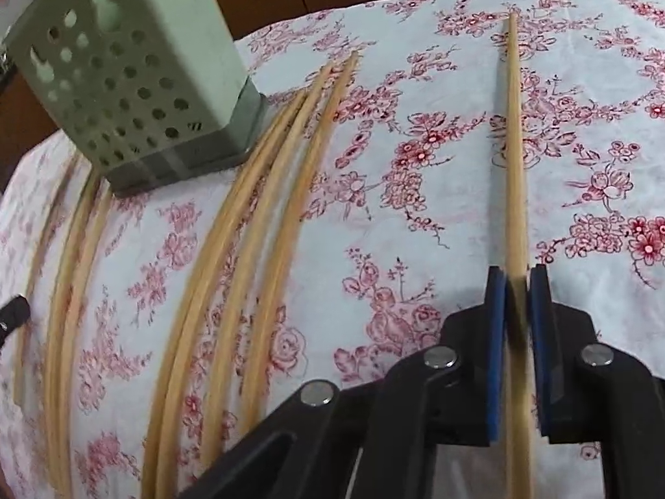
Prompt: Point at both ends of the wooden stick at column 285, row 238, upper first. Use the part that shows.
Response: column 356, row 52 and column 248, row 432

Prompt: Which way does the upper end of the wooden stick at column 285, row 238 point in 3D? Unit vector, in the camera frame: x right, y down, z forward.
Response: x=0.22, y=-0.87, z=0.43

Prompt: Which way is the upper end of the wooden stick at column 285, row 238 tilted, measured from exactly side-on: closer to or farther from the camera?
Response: Farther.

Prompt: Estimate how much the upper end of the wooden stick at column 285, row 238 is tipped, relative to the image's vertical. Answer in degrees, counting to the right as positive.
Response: 16

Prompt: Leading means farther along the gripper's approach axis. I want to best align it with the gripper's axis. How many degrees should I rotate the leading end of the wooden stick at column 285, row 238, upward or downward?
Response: Turn it 37 degrees down.

